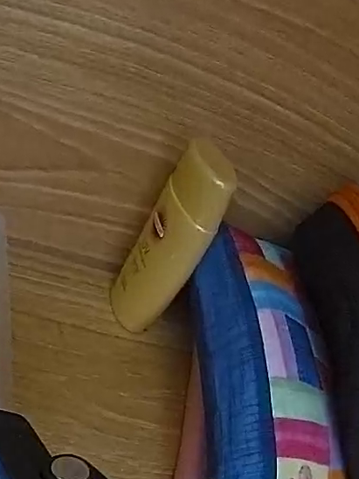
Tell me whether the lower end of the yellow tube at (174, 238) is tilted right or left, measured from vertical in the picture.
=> left
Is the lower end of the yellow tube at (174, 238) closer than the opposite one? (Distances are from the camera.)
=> no
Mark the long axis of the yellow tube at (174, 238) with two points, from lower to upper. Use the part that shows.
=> (121, 327) and (219, 146)
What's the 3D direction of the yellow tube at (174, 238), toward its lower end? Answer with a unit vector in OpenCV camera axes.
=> (-0.46, 0.74, 0.49)
